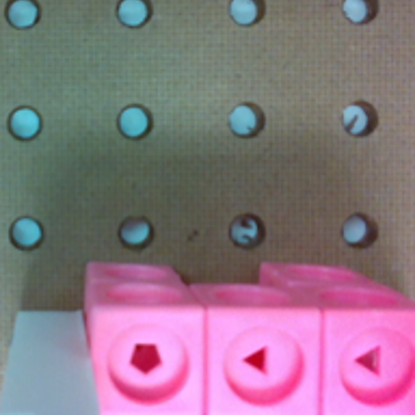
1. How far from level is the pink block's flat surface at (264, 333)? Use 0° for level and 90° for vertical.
2°
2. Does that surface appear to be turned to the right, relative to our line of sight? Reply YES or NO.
YES
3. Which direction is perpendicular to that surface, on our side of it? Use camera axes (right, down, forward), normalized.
(0.20, 0.07, -0.98)
